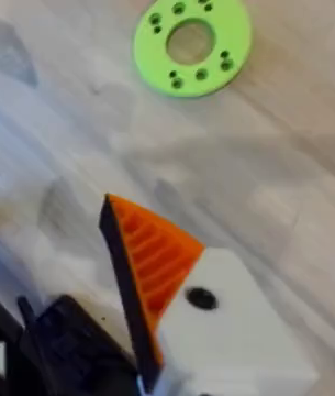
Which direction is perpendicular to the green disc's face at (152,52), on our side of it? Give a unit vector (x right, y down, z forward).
[0.02, 0.16, -0.99]
